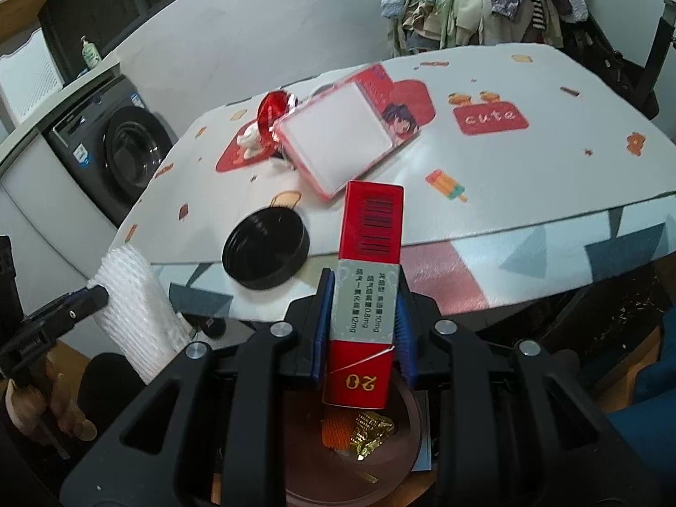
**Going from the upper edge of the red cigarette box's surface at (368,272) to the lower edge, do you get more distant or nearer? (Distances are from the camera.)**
Nearer.

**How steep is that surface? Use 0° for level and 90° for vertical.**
30 degrees.

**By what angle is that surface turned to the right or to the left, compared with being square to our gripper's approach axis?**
Right by 6 degrees.

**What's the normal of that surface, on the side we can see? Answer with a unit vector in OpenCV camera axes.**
[0.00, -0.20, -0.98]

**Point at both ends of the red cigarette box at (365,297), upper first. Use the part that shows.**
(373,183) and (356,410)

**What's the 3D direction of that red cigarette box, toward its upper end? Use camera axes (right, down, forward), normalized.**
[0.10, -0.98, 0.19]

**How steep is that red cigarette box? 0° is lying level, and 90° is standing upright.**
20 degrees.

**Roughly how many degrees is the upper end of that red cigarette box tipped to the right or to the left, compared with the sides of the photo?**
Right by 4 degrees.

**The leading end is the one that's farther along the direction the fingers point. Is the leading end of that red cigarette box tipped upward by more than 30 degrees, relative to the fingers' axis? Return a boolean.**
True

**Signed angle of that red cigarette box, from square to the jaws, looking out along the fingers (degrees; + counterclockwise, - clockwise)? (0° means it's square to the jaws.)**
-5

